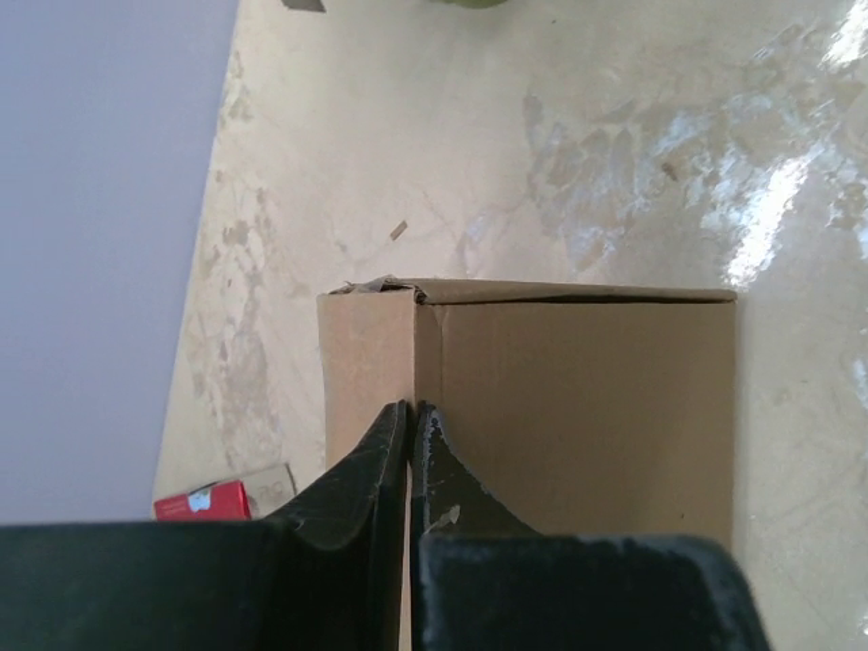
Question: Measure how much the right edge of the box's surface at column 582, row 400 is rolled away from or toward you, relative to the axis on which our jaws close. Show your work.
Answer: Normal (right, down, forward): (0.59, 0.08, -0.81)
Line between the fingertips: (1.00, 0.00, 0.00)
Result: 36 deg away

